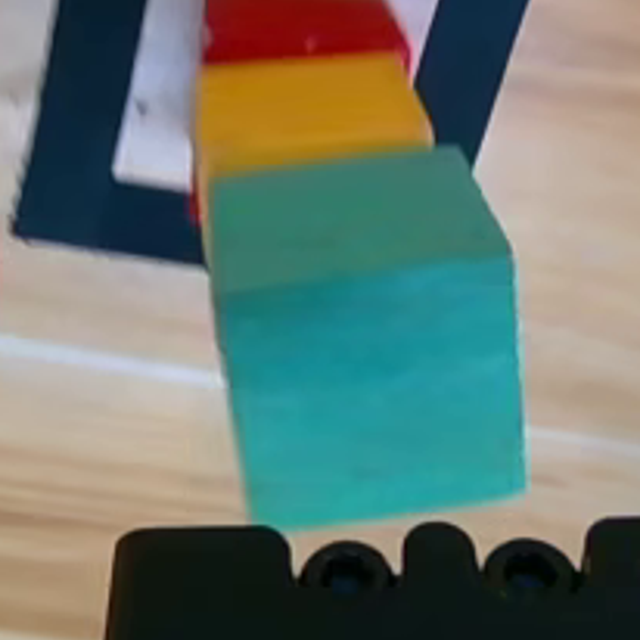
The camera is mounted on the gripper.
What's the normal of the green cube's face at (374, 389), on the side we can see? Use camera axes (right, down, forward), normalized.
(0.09, 0.49, -0.87)
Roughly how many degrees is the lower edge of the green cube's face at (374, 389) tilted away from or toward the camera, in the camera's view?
33° away
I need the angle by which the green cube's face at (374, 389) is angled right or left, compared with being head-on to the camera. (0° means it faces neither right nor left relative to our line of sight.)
9° right
